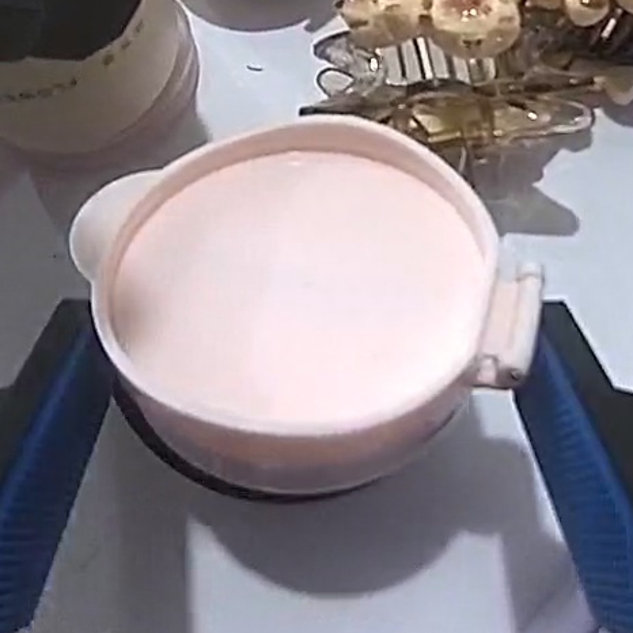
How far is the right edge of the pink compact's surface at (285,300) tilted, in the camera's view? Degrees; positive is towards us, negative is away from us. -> 7
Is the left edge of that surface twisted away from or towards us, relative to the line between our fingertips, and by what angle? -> Away by 6 deg
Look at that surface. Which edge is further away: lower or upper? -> Upper
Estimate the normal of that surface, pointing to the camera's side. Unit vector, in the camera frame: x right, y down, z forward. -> [-0.08, -0.45, -0.89]
